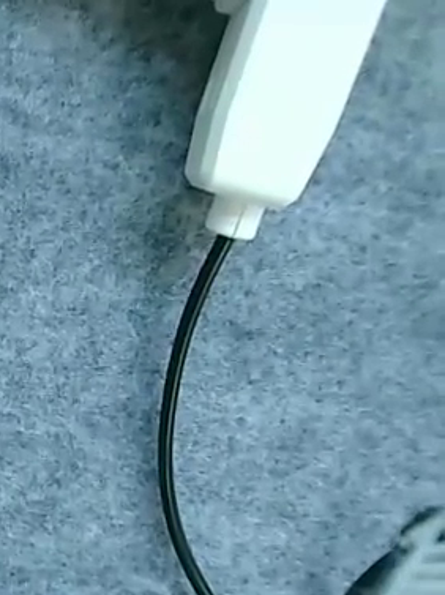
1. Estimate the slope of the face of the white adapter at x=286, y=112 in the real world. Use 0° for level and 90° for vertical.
4°
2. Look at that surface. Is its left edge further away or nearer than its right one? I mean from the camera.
nearer
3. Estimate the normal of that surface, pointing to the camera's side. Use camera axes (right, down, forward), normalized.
[0.21, 0.23, -0.95]
